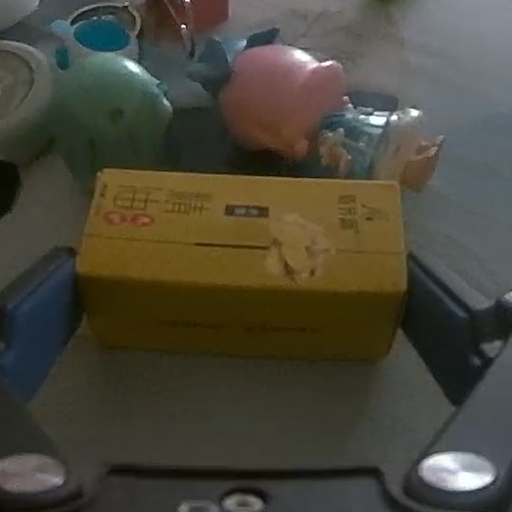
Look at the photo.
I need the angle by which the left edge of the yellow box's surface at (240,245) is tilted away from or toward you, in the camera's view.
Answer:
1° away.
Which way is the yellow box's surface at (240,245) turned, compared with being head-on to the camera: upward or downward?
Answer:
Up.
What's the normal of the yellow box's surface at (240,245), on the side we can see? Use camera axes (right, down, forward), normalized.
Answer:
[0.00, -0.58, -0.81]
